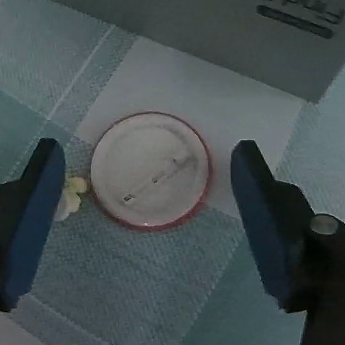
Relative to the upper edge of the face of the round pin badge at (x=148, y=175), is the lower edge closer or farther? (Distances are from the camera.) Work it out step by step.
Normal (right, down, forward): x=-0.03, y=-0.24, z=-0.97
Result: closer

